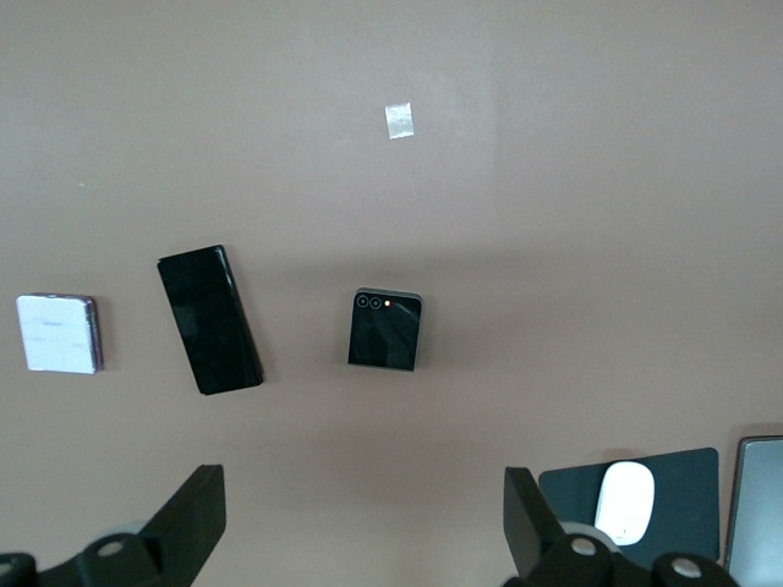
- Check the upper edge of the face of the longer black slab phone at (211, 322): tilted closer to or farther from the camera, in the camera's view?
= Closer.
